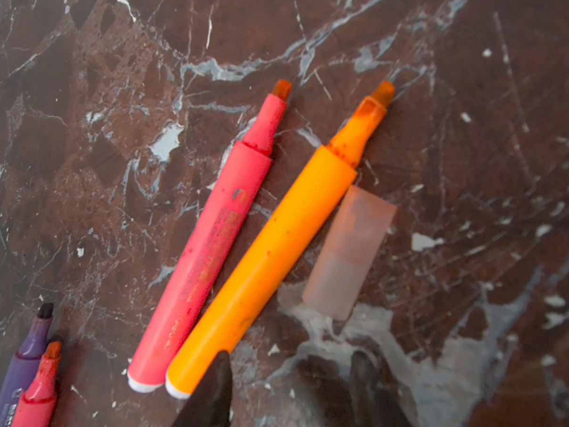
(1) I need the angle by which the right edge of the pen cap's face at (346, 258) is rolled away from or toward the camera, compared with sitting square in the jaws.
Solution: 28° toward the camera.
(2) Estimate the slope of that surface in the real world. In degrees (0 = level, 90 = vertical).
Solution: 1°.
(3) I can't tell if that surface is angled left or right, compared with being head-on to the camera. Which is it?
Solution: Left.
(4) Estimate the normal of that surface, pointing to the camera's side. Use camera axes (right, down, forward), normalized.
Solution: x=-0.46, y=-0.06, z=-0.89
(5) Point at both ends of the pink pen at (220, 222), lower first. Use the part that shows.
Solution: (137, 391) and (288, 82)
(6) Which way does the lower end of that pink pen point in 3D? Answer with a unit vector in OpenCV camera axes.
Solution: x=-0.47, y=0.87, z=0.14
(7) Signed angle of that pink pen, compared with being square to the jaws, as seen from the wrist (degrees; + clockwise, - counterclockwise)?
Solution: 30
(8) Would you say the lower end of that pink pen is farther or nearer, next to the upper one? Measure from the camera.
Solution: Farther.
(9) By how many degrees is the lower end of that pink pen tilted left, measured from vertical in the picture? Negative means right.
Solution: 26
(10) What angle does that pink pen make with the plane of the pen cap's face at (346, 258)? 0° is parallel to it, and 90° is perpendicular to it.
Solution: 2°.
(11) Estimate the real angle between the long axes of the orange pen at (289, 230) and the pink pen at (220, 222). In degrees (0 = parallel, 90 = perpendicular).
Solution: 10°.
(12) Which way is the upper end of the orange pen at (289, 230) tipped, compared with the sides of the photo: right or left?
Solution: Right.
